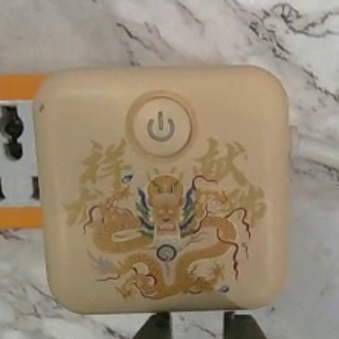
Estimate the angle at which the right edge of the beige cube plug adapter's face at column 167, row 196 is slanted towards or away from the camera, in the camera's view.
Towards the camera by 3°
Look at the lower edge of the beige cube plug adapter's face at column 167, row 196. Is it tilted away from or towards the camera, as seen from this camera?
Away from the camera
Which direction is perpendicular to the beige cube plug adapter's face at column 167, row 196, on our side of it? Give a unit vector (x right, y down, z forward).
x=-0.06, y=0.11, z=-0.99
